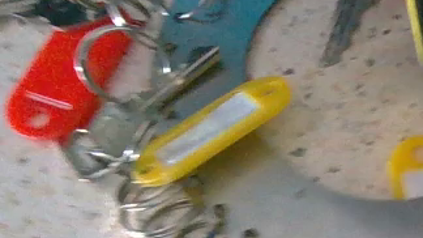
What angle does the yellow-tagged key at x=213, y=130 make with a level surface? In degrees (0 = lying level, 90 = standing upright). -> 2°
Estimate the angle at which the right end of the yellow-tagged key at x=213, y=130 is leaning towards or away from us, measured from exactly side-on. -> away by 2°
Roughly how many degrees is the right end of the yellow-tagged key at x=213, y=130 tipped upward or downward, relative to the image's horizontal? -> up by 34°
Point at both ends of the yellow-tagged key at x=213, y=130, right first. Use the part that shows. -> x=286, y=81 and x=136, y=183
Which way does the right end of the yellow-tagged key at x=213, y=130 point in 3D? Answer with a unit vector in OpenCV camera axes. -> x=0.81, y=-0.59, z=0.04
